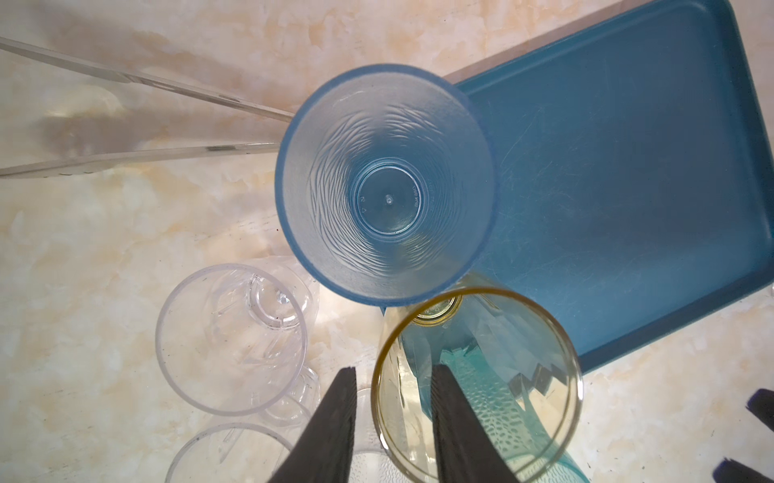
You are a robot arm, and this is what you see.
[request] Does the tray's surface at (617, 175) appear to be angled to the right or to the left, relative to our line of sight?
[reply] to the right
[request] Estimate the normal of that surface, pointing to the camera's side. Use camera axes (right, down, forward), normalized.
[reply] (0.07, 0.12, -0.99)
